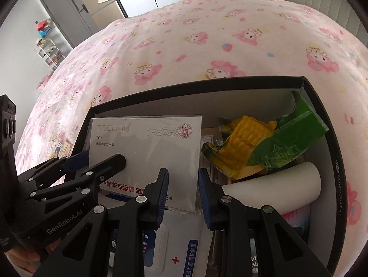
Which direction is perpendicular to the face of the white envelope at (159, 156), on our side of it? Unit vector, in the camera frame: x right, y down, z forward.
x=-0.26, y=-0.19, z=-0.95
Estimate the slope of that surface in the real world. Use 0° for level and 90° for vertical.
14°.
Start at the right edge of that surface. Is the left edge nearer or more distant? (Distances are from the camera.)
More distant.
